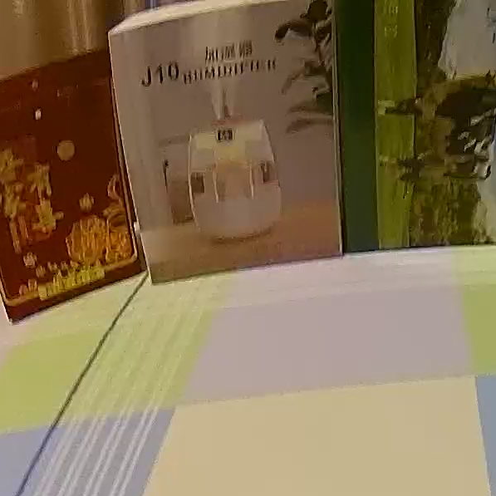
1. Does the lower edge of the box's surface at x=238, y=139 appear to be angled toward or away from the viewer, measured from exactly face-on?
Away.
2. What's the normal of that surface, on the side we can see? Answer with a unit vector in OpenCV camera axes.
x=-0.08, y=0.39, z=-0.92
